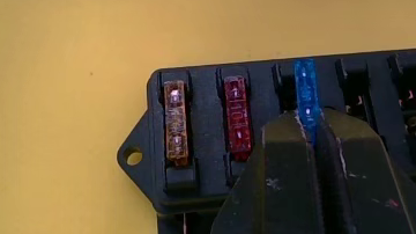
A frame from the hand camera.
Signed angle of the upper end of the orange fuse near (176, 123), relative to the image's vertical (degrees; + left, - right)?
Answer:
4
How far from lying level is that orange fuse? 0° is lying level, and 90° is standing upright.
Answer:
9°.
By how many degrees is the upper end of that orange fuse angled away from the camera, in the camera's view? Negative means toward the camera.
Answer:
27
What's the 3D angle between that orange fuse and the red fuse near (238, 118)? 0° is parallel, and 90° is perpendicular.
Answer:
7°.
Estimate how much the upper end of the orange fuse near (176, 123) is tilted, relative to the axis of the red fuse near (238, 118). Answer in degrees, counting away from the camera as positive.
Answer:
7
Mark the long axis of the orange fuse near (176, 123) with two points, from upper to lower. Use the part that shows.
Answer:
(173, 81) and (179, 165)
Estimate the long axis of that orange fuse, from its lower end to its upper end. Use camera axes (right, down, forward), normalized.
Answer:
[-0.10, -0.88, 0.46]
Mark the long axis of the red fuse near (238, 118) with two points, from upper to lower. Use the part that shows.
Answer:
(234, 76) and (242, 160)
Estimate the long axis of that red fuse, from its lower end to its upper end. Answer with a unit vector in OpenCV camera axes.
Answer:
[-0.07, -0.94, 0.34]
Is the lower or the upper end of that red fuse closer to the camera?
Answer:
The lower end.
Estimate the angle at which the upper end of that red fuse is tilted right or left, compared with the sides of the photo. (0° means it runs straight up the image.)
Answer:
6° left.
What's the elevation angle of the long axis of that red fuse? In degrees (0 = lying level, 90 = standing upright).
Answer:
1°.
